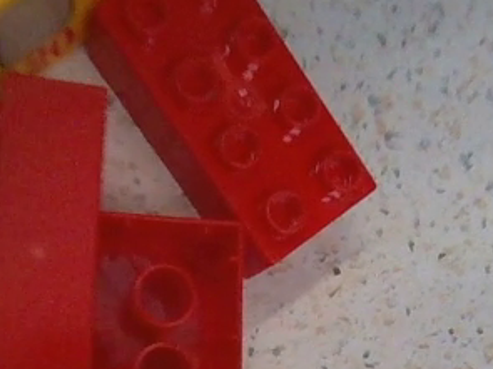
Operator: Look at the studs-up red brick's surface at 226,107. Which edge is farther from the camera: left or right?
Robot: the right edge
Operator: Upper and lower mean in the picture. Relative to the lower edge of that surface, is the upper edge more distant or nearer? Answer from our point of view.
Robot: more distant
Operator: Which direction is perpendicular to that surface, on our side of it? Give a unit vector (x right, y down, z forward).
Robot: [0.27, -0.27, -0.92]
